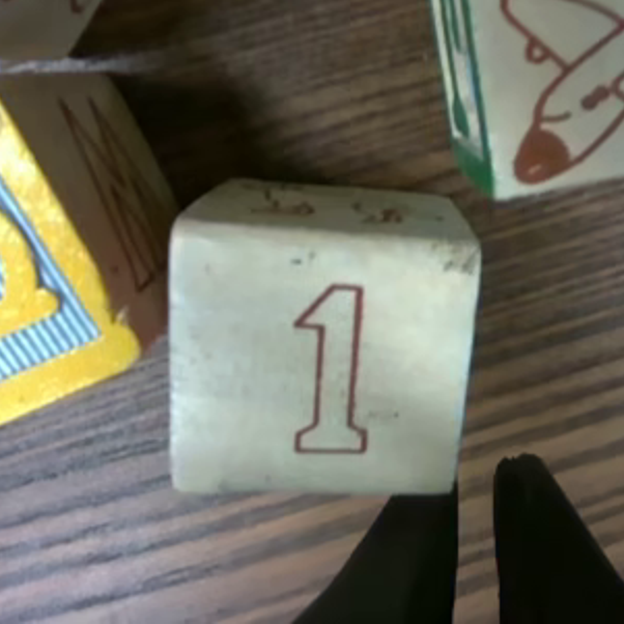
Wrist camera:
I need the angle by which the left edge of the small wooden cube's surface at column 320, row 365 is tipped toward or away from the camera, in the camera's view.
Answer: away from the camera by 3°
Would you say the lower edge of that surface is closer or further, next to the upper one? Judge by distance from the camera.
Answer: further
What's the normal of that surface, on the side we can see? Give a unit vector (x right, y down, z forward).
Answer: (-0.06, 0.34, -0.94)
